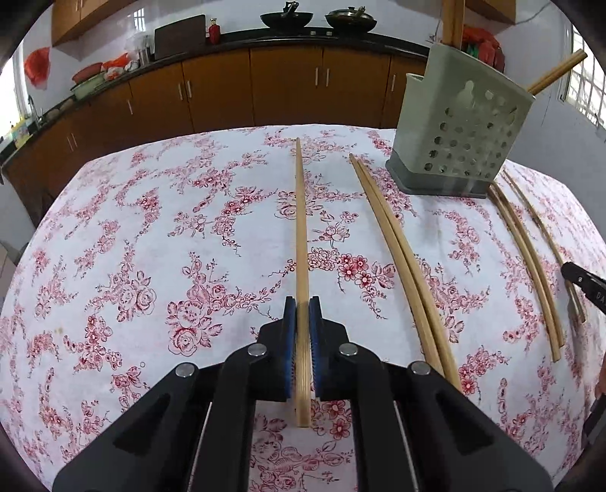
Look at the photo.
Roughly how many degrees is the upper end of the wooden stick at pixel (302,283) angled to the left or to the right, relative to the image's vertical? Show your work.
Ends: upper (299,137); lower (304,427)
Result: to the left by 1°
